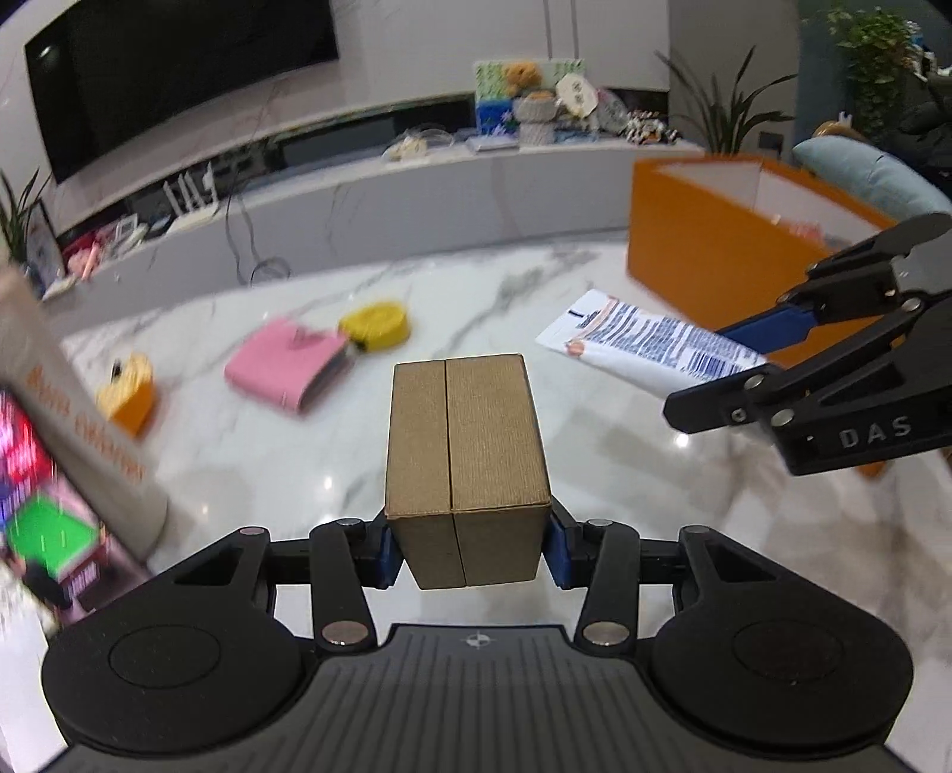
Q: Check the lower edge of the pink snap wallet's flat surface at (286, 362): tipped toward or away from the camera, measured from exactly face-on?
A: toward the camera
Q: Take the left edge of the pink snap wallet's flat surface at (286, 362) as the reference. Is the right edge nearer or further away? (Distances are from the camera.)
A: nearer
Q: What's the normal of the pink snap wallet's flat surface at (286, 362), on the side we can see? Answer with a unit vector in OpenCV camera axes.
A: (-0.13, -0.69, -0.71)
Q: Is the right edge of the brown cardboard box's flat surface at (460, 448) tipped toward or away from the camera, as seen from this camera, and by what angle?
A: toward the camera by 8°
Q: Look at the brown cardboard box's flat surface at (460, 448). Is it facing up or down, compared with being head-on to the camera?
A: up
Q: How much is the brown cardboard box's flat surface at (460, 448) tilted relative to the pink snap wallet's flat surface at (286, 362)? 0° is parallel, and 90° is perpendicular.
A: 4°
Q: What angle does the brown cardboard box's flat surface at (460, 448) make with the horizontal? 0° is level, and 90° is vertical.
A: 6°
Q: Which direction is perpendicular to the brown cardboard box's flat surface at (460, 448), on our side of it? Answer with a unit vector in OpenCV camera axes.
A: (-0.09, -0.65, -0.75)
